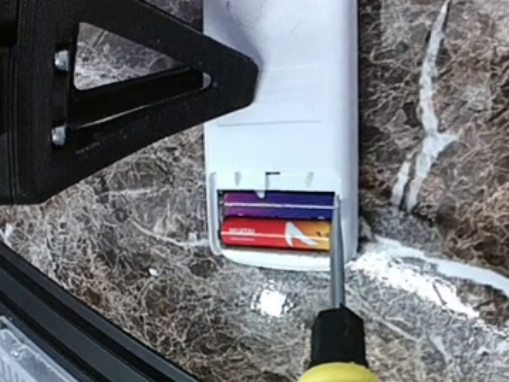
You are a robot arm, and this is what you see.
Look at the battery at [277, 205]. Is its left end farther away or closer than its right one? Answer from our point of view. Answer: farther away
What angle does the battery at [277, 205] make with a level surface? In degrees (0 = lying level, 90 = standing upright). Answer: 5 degrees
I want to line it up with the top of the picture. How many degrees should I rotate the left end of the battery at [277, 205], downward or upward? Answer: turn it down by 2 degrees
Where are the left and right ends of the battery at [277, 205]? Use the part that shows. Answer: [222, 204] and [333, 207]
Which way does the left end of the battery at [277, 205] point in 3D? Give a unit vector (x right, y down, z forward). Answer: [-0.88, -0.02, 0.48]
